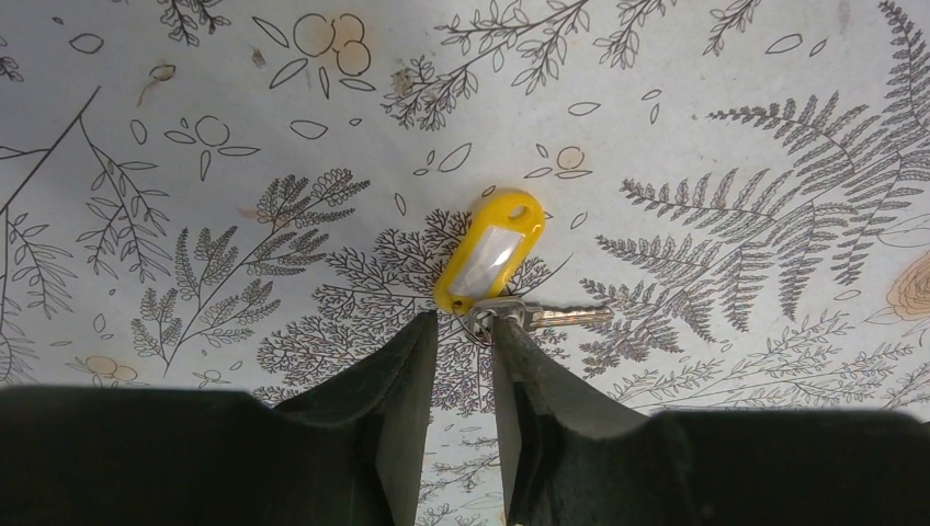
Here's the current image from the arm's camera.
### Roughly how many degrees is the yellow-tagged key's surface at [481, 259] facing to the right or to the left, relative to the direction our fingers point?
right by 4 deg

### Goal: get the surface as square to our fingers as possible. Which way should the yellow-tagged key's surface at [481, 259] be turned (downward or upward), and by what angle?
turn it down by 8 deg

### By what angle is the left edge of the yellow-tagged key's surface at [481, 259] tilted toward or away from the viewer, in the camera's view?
toward by 7 deg

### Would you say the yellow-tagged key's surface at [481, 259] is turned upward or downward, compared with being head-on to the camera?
down

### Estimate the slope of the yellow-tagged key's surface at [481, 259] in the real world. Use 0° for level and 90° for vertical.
4 deg

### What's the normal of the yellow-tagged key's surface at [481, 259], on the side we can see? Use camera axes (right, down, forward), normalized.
(0.06, 0.66, -0.75)

